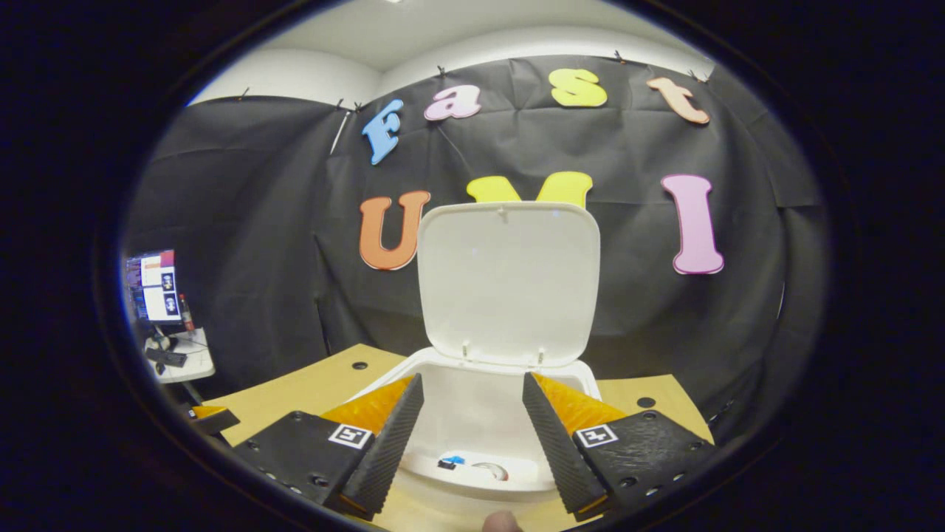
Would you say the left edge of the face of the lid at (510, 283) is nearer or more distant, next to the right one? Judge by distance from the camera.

more distant

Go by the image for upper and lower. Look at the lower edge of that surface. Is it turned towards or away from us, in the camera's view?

away

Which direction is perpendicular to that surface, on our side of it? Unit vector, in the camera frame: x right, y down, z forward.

[-0.32, 0.17, -0.93]

